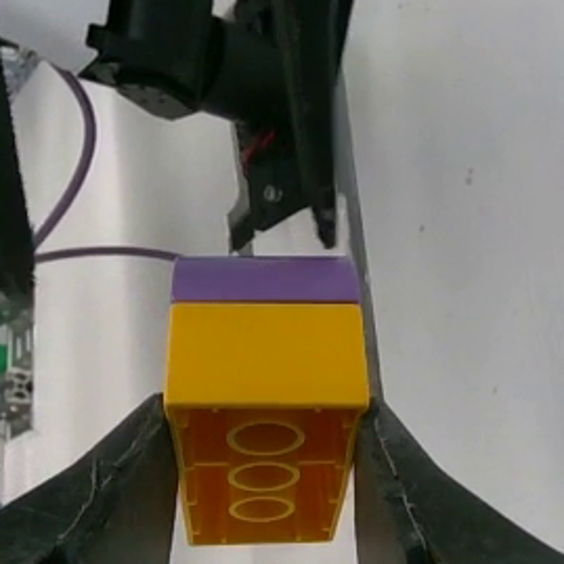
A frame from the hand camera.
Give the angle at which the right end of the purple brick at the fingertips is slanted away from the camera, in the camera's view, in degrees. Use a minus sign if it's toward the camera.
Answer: 1
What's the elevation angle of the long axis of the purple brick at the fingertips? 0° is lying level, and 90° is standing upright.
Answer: 55 degrees
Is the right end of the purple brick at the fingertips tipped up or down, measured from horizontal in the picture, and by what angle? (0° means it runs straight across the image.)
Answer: 0 degrees
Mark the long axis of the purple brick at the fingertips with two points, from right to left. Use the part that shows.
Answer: x=359, y=280 and x=172, y=280
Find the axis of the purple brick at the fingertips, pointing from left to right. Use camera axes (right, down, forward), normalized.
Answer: (1.00, 0.00, 0.04)
